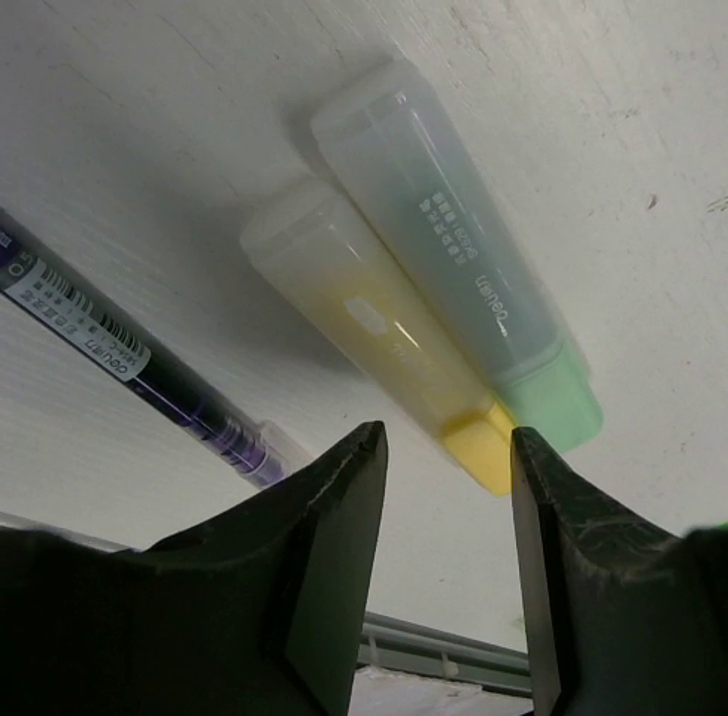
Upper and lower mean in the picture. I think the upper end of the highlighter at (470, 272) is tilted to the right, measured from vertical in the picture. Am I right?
nope
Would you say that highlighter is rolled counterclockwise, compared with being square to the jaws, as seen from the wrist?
yep
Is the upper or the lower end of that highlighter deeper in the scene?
the lower end
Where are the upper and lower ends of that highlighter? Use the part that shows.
(354, 83) and (577, 446)
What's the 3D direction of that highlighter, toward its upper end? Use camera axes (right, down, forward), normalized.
x=-0.56, y=-0.66, z=-0.50
